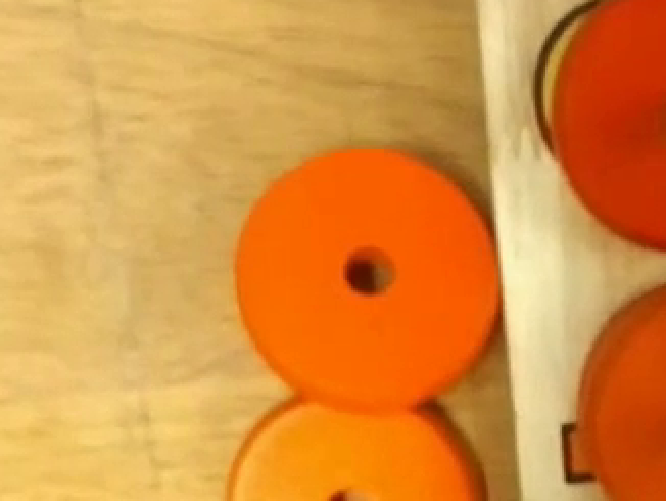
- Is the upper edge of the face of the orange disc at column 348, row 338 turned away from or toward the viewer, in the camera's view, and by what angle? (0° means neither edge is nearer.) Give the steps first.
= Normal (right, down, forward): x=-0.01, y=-0.19, z=-0.98
Result: Away by 8 deg.
